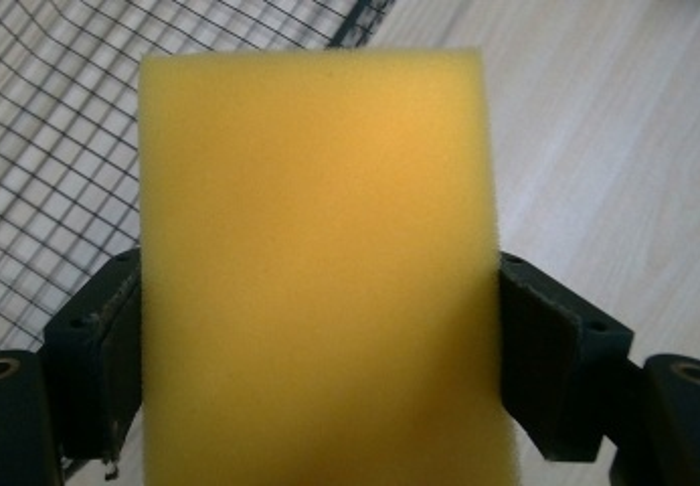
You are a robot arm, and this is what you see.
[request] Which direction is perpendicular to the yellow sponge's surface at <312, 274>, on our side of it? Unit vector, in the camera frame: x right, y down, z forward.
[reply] [0.21, -0.03, -0.98]
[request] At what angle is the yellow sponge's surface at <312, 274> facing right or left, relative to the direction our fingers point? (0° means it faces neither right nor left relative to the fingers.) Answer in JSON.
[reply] {"direction": "right", "degrees": 2}
